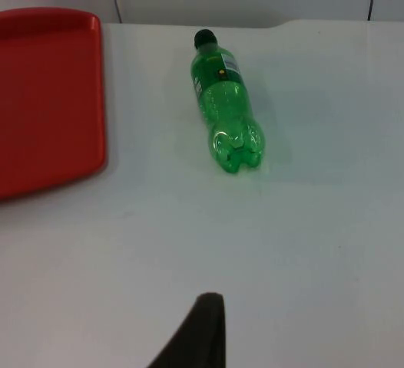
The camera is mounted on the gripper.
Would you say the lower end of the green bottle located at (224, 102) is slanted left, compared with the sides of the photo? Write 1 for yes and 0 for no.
0
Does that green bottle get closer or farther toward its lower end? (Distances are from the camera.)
closer
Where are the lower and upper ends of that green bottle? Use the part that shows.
(244, 170) and (203, 29)
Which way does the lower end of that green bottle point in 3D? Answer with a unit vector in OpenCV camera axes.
[0.17, 0.79, -0.59]
